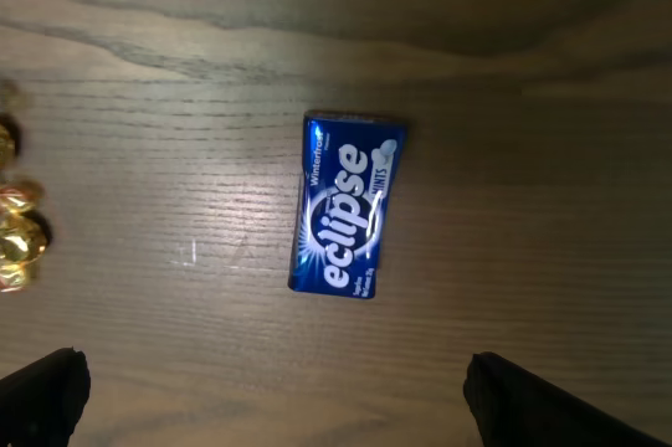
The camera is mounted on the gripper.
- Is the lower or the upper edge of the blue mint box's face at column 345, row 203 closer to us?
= upper
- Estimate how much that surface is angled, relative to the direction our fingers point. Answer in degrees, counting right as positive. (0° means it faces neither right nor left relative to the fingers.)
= -4
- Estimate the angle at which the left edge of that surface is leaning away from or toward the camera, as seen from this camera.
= toward by 4°
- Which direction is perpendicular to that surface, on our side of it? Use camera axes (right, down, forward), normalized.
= (0.05, 0.37, -0.93)
